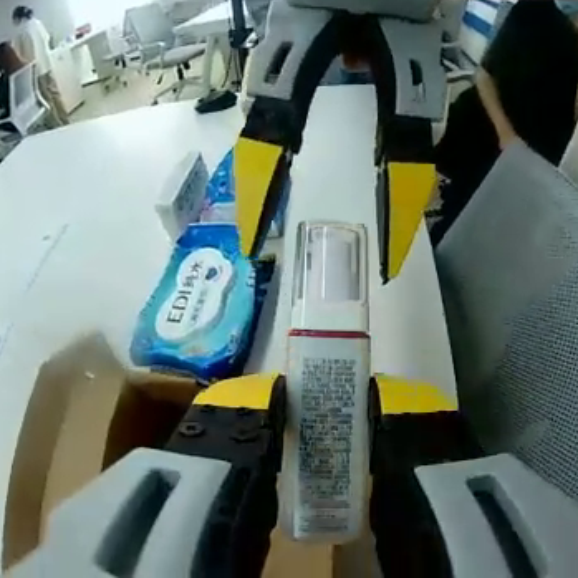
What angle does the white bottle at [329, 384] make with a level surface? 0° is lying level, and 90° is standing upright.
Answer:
18°
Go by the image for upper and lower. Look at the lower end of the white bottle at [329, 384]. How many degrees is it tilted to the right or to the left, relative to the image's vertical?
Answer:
To the left by 2°
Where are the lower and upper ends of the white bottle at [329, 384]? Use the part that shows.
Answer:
[324, 542] and [334, 222]
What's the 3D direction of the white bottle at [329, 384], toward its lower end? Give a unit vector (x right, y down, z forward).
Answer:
(-0.07, 0.96, -0.28)
